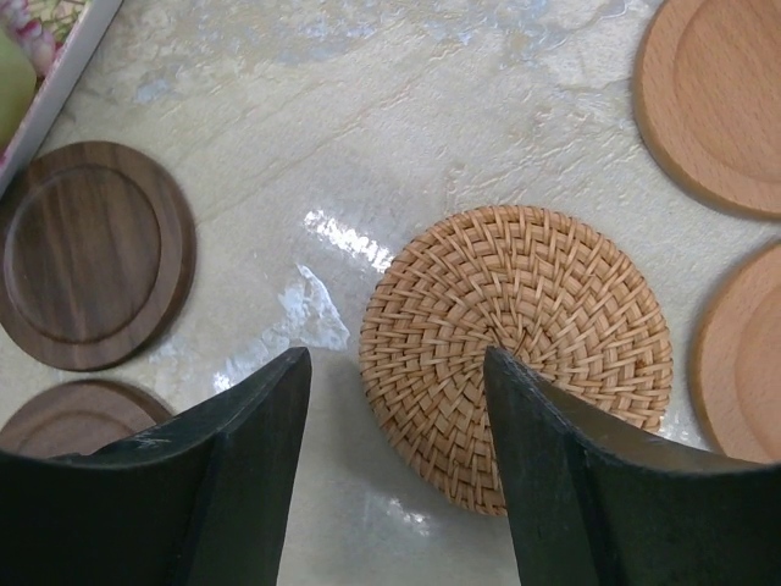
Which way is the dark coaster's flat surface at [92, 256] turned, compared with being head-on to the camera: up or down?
up
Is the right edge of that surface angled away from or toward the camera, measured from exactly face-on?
toward the camera
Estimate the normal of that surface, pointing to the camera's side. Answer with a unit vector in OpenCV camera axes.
(-0.20, -0.07, -0.98)
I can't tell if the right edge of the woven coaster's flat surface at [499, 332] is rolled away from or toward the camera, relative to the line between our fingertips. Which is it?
toward the camera
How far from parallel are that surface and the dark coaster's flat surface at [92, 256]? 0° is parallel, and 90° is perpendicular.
1 degree
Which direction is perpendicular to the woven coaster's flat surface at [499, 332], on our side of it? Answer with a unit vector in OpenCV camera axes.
(-0.20, -0.06, -0.98)
